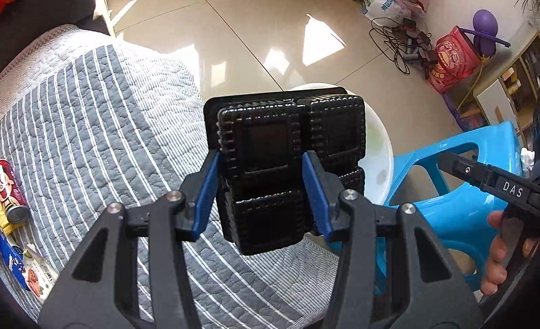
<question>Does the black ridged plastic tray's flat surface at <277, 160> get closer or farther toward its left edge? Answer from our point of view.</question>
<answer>closer</answer>
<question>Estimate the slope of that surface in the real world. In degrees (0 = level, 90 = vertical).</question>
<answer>25°</answer>
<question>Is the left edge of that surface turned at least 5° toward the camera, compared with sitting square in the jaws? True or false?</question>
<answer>true</answer>
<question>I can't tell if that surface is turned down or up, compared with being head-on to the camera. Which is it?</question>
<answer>down</answer>
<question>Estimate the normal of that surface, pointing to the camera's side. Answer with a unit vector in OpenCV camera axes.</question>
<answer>x=0.33, y=0.22, z=-0.92</answer>
